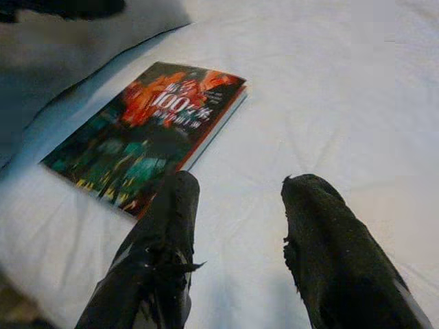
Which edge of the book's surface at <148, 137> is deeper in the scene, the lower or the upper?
Upper
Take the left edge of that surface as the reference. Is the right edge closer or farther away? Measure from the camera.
Closer
